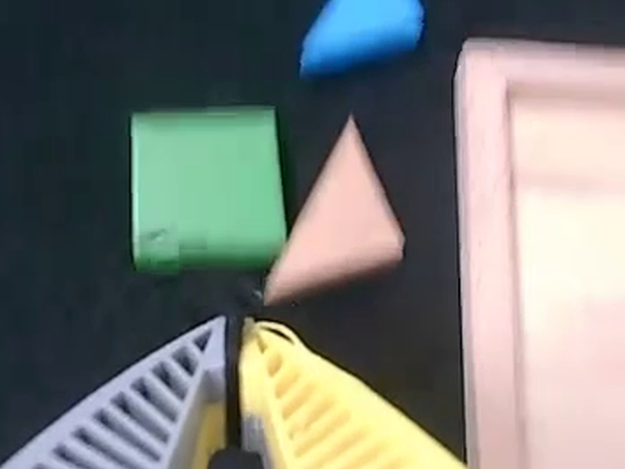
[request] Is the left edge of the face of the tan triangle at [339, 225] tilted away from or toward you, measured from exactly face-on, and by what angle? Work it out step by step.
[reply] Normal (right, down, forward): (0.02, -0.38, -0.92)
Result: Toward me by 3 degrees
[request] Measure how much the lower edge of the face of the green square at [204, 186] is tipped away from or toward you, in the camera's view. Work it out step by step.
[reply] Normal (right, down, forward): (0.08, -0.38, -0.92)
Result: Toward me by 26 degrees
